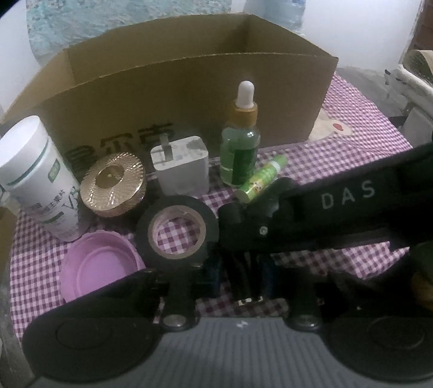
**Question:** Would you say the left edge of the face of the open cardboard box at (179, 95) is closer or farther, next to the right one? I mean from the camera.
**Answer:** Closer

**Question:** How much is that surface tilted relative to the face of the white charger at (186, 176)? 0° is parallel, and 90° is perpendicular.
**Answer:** 5 deg

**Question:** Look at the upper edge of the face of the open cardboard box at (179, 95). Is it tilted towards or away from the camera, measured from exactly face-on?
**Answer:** Towards

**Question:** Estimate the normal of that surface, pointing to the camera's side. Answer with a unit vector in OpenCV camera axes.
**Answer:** (0.29, 0.79, -0.54)

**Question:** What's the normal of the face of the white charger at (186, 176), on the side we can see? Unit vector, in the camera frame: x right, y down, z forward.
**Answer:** (0.36, 0.75, -0.56)

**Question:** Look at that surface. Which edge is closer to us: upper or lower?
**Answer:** Upper

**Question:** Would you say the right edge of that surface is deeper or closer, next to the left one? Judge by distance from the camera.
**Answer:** Deeper

